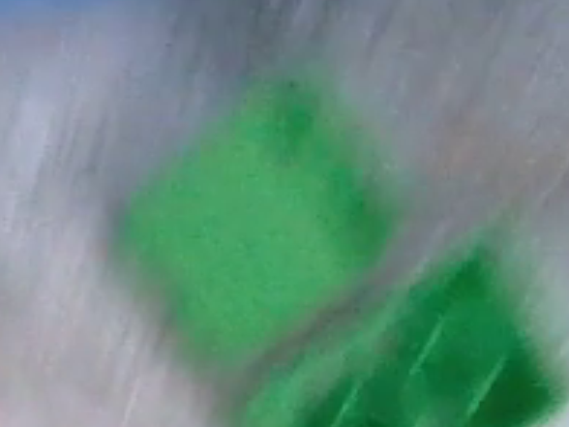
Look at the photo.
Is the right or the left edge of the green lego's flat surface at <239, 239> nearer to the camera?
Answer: Right
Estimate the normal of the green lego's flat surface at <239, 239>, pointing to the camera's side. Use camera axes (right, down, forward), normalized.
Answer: x=-0.24, y=0.18, z=-0.95
